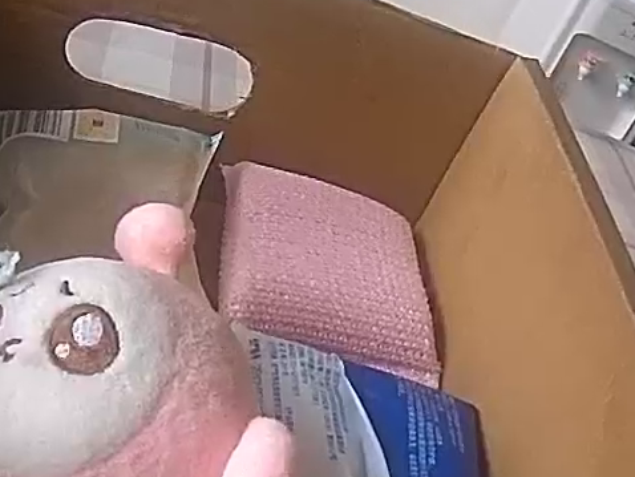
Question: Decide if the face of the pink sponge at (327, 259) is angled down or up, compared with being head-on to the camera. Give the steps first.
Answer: Normal (right, down, forward): (0.37, -0.75, -0.54)
Result: Up.

